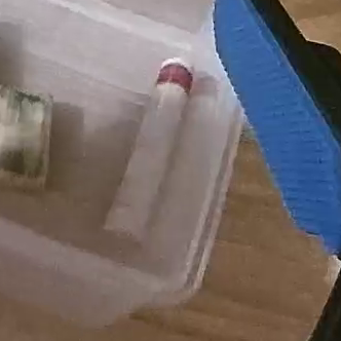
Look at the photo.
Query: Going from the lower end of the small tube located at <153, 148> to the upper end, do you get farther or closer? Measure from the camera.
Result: farther
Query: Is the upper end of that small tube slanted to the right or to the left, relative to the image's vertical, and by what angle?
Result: right by 18 degrees
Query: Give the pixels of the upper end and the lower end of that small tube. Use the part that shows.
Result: <179, 59> and <123, 235>
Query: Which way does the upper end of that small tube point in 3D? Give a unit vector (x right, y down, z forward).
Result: x=0.22, y=-0.85, z=0.47
